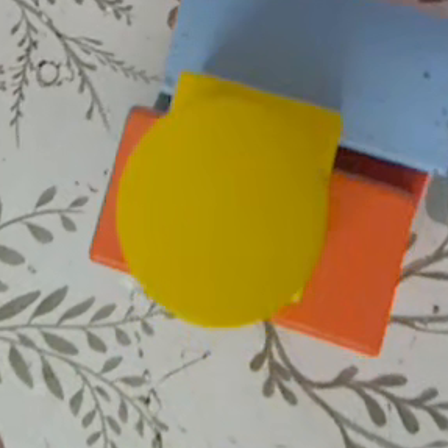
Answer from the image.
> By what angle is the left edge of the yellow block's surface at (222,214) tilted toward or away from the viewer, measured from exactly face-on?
8° away from the viewer
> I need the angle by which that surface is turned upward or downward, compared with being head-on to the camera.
6° downward
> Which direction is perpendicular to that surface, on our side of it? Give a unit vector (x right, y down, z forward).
x=-0.13, y=0.12, z=-0.98
